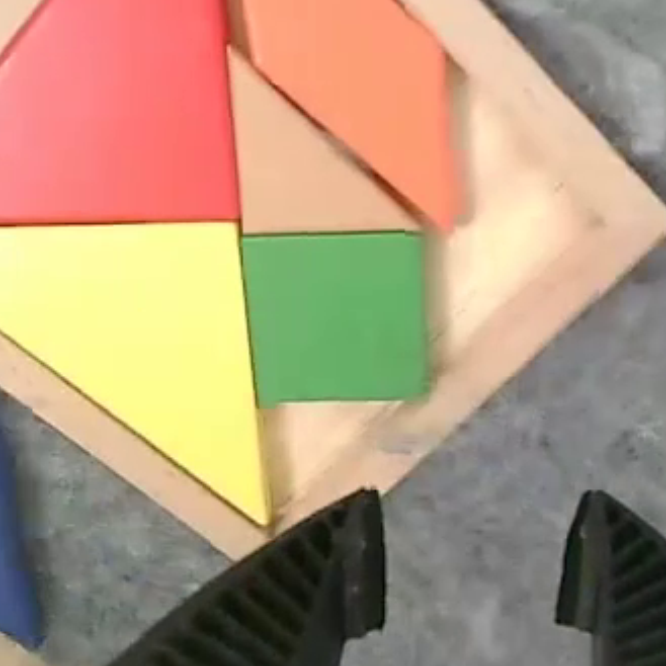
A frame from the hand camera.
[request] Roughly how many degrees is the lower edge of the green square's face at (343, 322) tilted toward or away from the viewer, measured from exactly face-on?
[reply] away by 20 degrees
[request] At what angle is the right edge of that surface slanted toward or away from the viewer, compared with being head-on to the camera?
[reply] toward by 4 degrees
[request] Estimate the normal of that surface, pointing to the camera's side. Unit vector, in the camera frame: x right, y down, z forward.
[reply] [-0.08, 0.34, -0.94]
